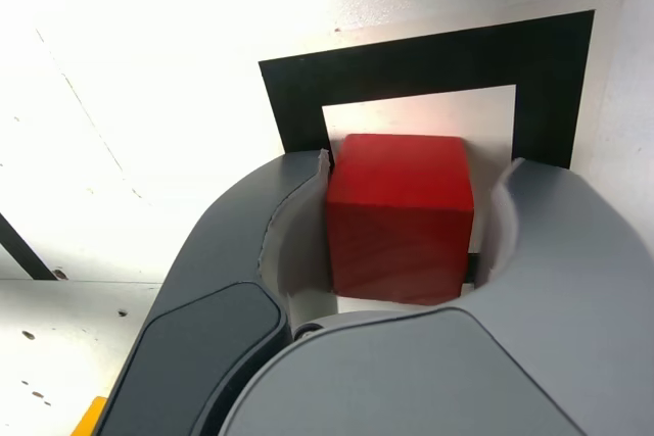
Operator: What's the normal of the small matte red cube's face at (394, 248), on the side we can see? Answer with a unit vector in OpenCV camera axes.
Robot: [-0.21, 0.53, -0.82]
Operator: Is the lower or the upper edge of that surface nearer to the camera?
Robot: upper
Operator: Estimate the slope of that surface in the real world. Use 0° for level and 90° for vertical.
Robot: 7°
